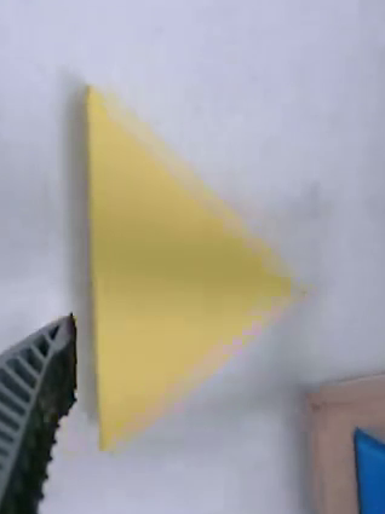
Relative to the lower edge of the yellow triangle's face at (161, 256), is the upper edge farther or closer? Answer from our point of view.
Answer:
closer
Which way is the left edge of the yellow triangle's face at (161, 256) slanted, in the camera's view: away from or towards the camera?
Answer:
towards
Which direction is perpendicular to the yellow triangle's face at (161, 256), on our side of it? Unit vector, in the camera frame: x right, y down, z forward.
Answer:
(0.21, 0.41, -0.89)
